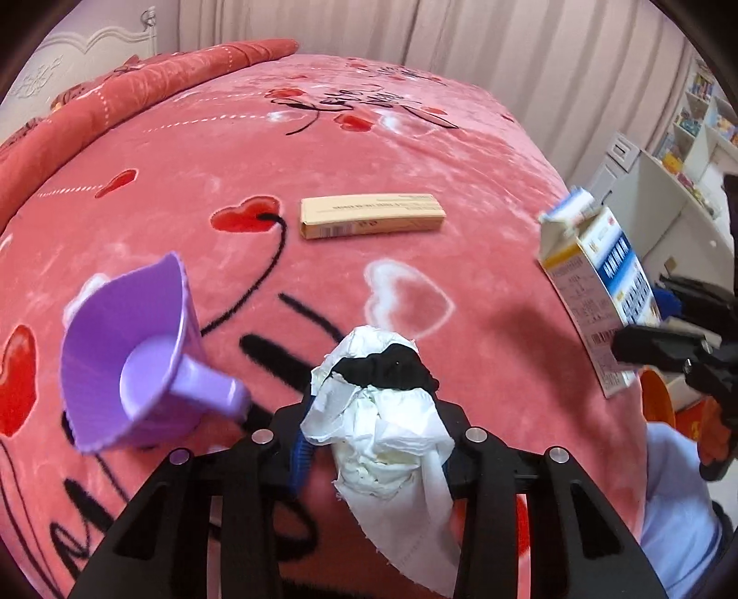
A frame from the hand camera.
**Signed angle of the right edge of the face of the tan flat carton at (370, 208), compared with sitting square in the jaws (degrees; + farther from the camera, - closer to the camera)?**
5

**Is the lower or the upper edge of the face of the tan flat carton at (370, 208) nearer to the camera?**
lower

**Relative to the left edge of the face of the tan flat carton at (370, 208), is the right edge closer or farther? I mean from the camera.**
farther

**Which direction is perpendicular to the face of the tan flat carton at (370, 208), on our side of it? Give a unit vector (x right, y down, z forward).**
x=0.11, y=-0.55, z=-0.83

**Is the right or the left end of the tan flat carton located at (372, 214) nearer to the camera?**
left

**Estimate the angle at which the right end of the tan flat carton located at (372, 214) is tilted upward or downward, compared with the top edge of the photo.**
up by 5°

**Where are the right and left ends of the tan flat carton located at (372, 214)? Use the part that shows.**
(445, 210) and (299, 222)

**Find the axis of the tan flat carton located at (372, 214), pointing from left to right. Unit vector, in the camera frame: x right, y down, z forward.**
x=0.96, y=-0.16, z=0.24

